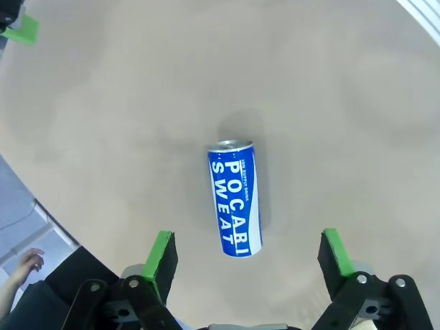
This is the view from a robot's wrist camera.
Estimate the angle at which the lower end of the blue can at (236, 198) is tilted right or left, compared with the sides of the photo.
5 degrees right
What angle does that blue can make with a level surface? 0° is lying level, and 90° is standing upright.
1 degree
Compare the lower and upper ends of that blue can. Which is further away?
lower
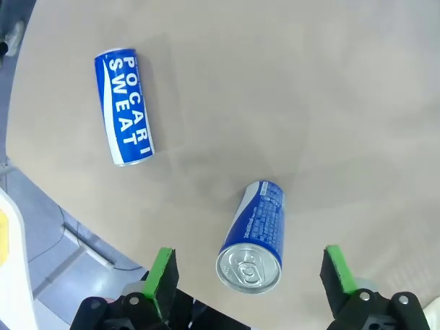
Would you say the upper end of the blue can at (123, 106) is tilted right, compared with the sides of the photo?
no
